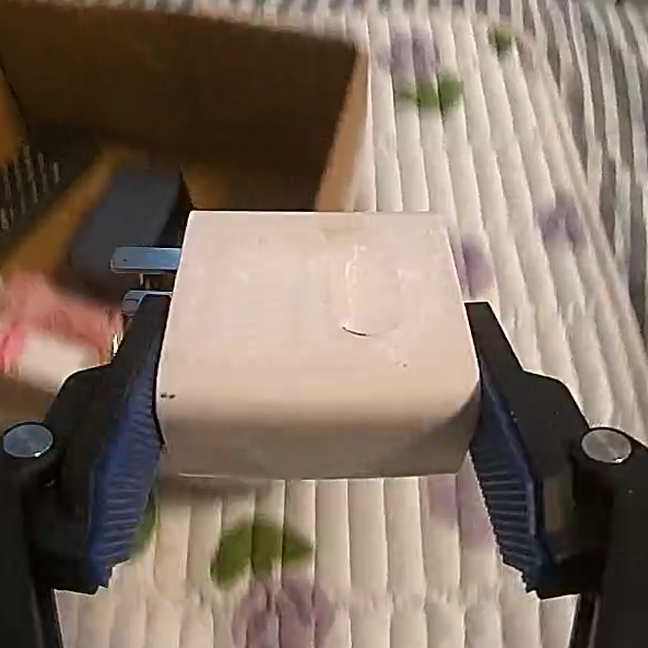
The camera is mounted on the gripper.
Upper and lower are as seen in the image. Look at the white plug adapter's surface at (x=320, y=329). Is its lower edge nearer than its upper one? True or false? True
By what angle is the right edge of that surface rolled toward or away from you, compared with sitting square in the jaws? 0 degrees
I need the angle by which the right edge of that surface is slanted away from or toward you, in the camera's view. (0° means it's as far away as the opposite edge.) Away by 1 degree
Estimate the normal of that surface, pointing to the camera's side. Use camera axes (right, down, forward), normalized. (0.02, -0.60, -0.80)
